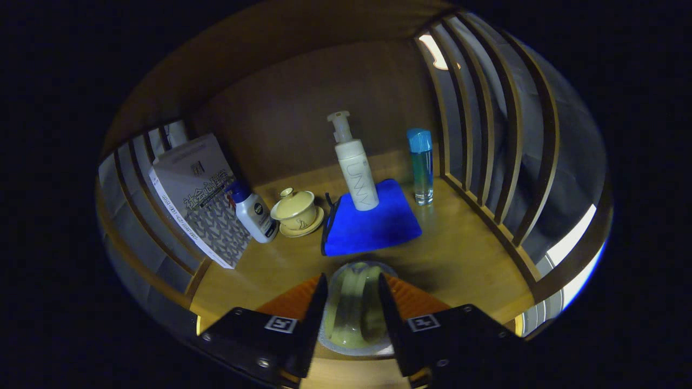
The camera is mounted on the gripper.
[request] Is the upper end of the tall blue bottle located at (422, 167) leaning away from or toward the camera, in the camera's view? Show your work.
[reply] Ends: upper (420, 128); lower (422, 205)
Axis, lower to upper (right, down, forward): (-0.24, -0.81, -0.54)
Result: Toward the camera
